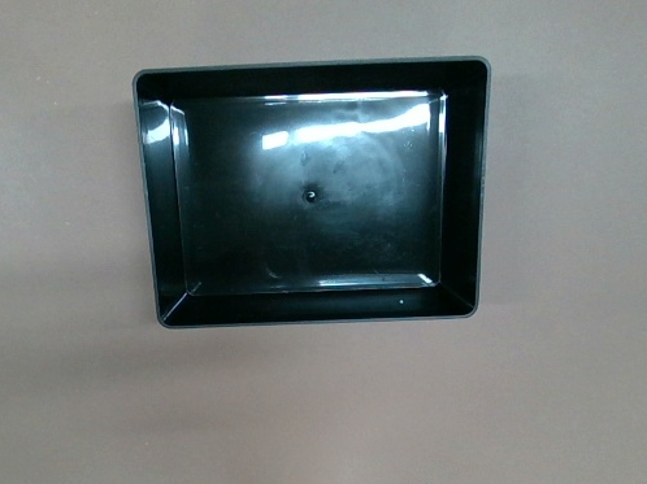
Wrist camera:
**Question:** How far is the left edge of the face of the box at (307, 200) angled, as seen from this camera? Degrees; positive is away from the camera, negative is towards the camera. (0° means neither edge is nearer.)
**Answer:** -1

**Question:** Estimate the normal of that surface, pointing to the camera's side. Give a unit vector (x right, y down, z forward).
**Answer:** x=0.05, y=0.12, z=-0.99

